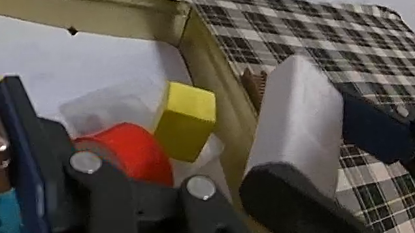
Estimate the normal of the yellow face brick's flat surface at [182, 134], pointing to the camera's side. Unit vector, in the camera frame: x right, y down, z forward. [0.10, 0.65, -0.75]
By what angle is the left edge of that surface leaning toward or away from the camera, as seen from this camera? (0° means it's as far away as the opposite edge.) Toward by 3°
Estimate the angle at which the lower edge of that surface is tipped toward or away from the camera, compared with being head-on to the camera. Away by 43°
